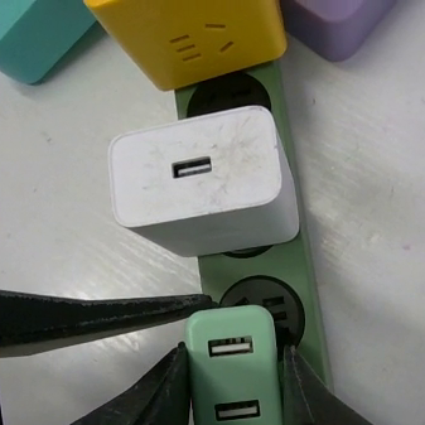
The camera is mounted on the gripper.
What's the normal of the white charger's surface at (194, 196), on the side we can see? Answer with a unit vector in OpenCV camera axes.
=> (-0.27, -0.24, -0.93)
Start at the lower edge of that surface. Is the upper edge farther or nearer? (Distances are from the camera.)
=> Farther
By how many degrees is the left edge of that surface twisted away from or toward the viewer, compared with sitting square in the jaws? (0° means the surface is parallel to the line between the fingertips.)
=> 10° away from the viewer
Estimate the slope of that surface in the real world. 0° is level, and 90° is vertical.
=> 1°
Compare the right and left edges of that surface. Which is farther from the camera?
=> The left edge
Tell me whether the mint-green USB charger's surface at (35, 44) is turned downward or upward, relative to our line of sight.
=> Downward
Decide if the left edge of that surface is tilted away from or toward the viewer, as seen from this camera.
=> Toward the viewer
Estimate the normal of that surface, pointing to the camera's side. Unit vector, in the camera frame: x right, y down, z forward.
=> (0.41, 0.75, -0.51)
